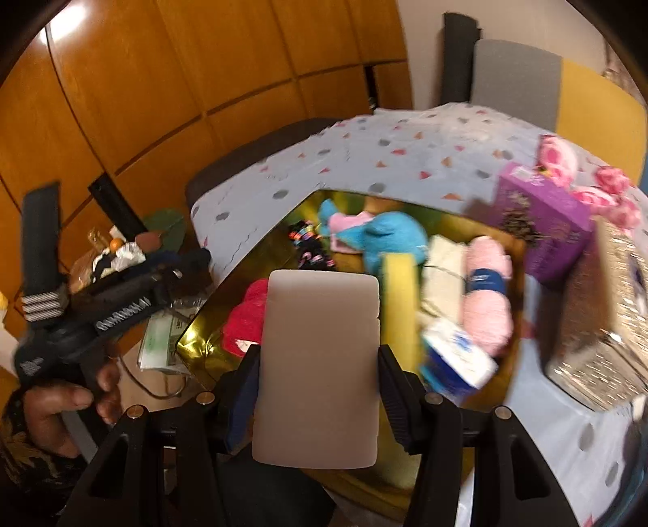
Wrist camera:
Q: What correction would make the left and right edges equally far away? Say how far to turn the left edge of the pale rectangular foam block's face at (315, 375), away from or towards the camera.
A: turn it towards the camera by 1 deg
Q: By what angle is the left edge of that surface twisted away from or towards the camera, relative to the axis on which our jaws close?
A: away by 1 deg
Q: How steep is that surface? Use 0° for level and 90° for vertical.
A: 20 deg
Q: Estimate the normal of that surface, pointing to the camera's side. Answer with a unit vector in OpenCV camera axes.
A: x=0.01, y=-0.46, z=-0.89
